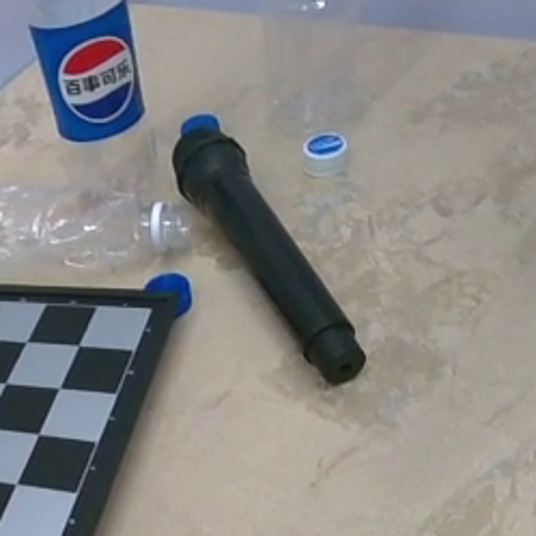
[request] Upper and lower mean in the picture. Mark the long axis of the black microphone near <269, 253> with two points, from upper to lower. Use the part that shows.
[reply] <180, 127> and <355, 376>
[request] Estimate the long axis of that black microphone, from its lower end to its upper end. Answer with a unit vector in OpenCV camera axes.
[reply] x=-0.42, y=-0.59, z=0.69
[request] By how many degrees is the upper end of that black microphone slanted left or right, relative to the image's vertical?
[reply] 35 degrees left
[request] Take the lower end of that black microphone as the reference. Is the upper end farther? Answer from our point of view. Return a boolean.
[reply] True
